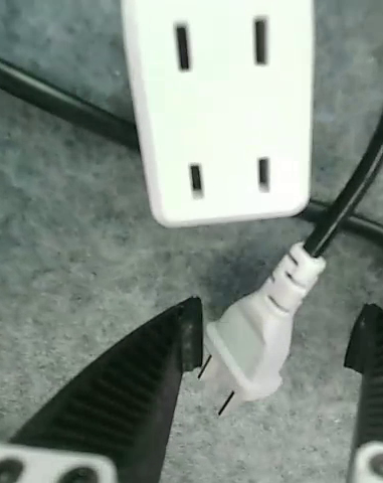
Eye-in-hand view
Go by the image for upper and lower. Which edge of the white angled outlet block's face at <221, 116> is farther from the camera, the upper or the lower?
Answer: lower
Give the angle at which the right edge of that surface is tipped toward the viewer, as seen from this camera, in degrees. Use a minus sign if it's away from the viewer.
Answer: 0
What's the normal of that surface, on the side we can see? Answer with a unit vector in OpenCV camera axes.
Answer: x=-0.06, y=0.46, z=-0.89
